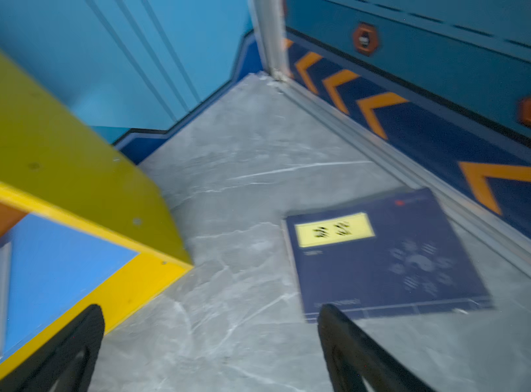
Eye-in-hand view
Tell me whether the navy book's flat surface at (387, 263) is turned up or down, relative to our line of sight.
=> Up.
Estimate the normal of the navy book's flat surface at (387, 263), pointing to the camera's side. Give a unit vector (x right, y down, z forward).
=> x=-0.19, y=-0.38, z=-0.90
